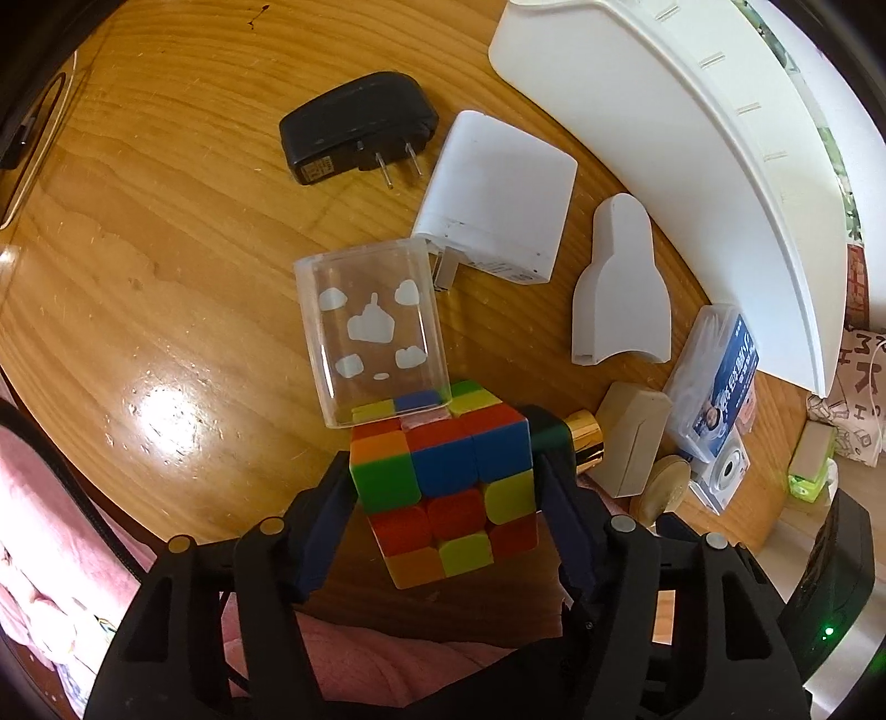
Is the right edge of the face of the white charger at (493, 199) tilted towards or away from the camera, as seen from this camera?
Away from the camera.
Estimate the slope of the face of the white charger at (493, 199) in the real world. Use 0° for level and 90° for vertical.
1 deg.
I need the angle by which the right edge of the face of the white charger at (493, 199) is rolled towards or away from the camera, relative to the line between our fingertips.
Away from the camera by 11 deg.
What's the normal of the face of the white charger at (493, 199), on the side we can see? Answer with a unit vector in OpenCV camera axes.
x=0.21, y=0.16, z=-0.96
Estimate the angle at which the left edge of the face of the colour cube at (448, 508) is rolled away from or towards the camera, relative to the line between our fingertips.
Towards the camera by 11 deg.
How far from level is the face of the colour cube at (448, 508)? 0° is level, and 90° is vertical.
2 deg.
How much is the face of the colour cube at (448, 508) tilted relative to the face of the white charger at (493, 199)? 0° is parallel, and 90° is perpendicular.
2 deg.
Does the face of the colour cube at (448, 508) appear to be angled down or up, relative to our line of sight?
Down.
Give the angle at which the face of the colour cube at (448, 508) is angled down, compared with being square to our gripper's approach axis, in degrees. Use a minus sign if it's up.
-6
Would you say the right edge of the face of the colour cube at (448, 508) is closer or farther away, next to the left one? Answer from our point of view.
Farther away.
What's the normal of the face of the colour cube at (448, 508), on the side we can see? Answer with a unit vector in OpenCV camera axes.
x=0.19, y=0.14, z=-0.97
